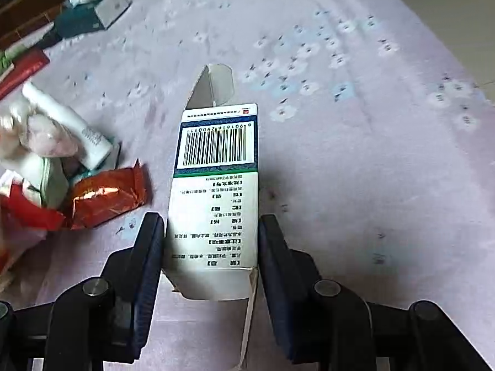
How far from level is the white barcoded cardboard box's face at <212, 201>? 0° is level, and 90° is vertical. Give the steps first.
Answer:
Normal (right, down, forward): (-0.18, -0.48, -0.86)
Up: (-0.29, -0.56, -0.78)
Result: 9°
